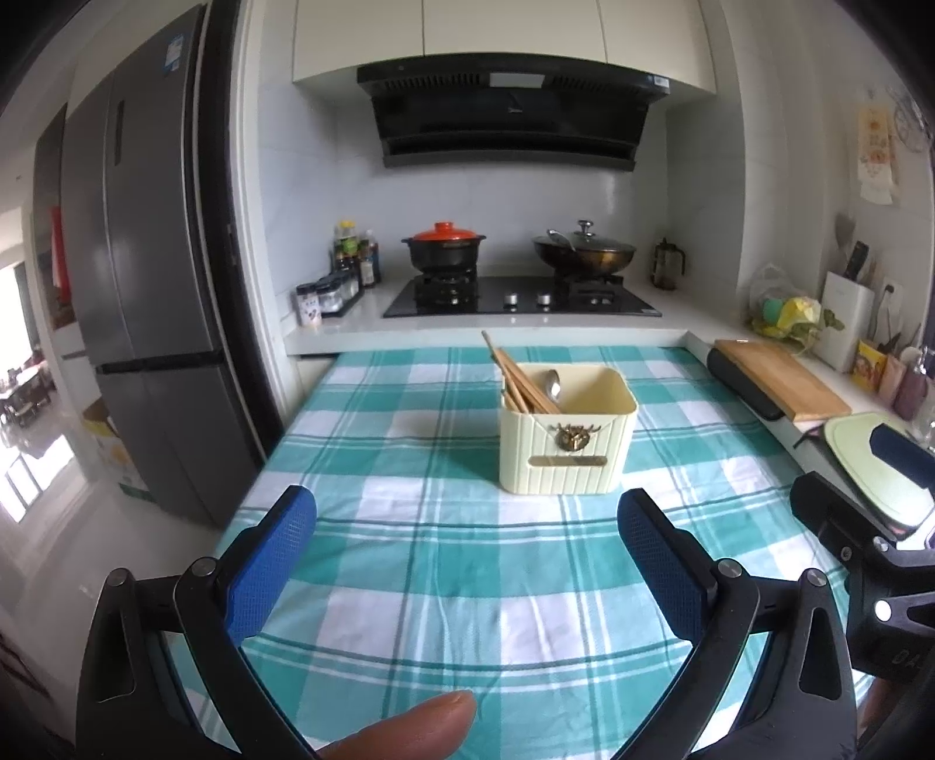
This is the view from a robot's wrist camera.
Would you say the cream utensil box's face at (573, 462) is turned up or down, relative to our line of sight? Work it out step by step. Normal (right, down, forward): (-0.10, 0.48, -0.87)
Result: Down.
